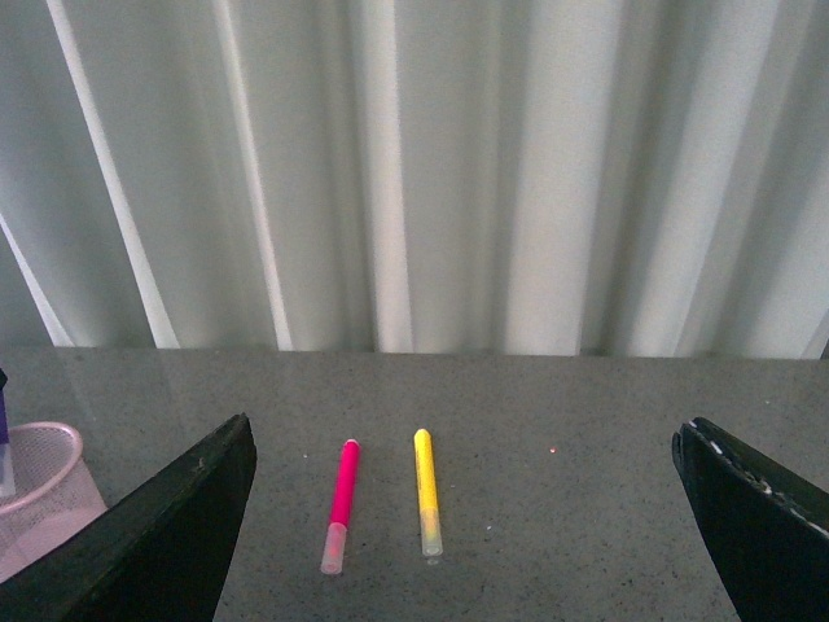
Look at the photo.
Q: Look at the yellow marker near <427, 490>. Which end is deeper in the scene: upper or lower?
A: Upper.
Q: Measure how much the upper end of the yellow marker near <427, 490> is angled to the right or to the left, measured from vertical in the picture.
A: 5° left.
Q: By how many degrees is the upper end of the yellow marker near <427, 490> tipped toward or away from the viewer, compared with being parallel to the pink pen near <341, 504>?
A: 1° away.
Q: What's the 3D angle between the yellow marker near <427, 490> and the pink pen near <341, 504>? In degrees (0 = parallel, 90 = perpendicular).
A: 5°.
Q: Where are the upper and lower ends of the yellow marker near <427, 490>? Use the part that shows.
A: <422, 429> and <432, 556>
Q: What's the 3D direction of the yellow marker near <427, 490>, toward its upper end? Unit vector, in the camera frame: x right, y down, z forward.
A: x=-0.05, y=-0.49, z=0.87
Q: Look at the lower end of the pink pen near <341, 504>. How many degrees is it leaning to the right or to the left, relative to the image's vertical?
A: 10° left.
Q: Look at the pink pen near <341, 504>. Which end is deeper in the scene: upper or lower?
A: Upper.
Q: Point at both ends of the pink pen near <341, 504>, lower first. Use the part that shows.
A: <329, 574> and <353, 439>
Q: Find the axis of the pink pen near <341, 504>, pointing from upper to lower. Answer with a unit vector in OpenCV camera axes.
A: x=-0.03, y=0.52, z=-0.85
